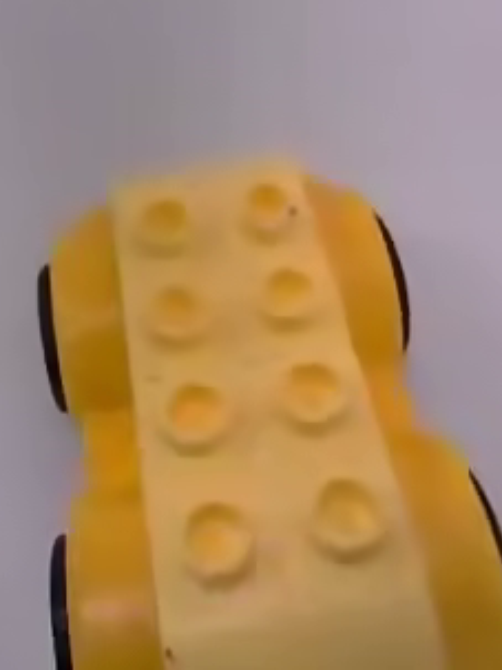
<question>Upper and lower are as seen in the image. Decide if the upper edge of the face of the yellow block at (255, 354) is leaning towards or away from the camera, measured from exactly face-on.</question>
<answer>Away</answer>
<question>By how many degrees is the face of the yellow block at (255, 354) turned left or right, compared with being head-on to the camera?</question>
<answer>2 deg right</answer>
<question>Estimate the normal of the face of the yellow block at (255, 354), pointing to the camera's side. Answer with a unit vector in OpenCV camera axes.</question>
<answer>[0.03, -0.51, -0.86]</answer>
